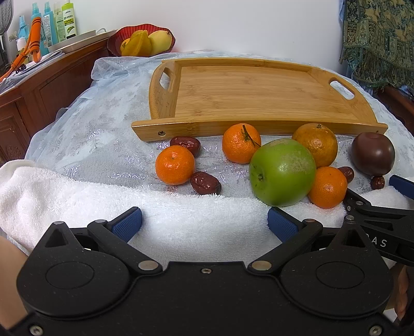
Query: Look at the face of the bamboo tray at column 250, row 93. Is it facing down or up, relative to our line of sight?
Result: Up.
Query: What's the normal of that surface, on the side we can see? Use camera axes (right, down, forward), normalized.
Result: [0.00, -0.68, -0.74]
